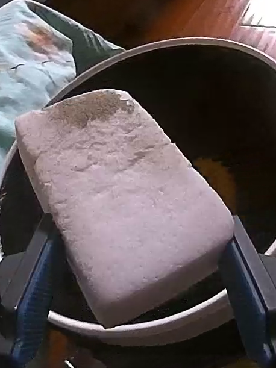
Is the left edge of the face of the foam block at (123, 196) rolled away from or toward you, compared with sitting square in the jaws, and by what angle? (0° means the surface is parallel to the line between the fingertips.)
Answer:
2 deg toward
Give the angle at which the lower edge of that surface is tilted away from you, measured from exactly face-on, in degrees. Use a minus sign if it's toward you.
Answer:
-34
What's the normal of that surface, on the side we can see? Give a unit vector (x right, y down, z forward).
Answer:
x=0.04, y=-0.59, z=-0.81
